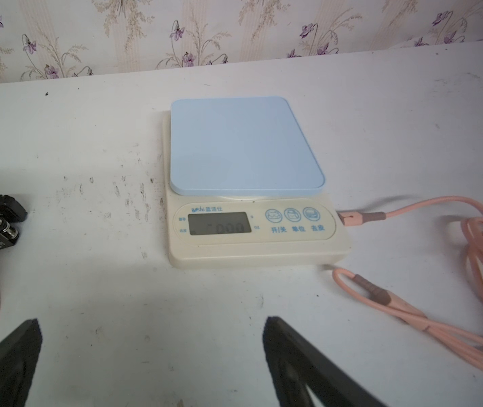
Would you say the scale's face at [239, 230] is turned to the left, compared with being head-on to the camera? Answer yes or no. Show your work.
Normal (right, down, forward): [0.25, -0.50, -0.83]
Result: No
